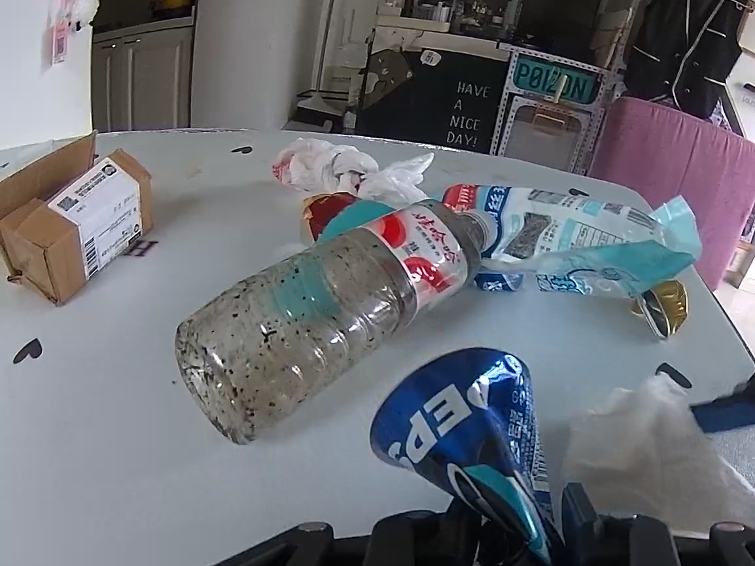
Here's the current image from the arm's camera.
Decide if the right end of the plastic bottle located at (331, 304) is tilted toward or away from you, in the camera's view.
Away

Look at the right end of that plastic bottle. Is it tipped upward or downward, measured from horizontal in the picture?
Up

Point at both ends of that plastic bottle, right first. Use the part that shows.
(475, 218) and (195, 400)

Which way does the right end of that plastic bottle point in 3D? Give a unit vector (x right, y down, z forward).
(0.66, -0.41, 0.63)

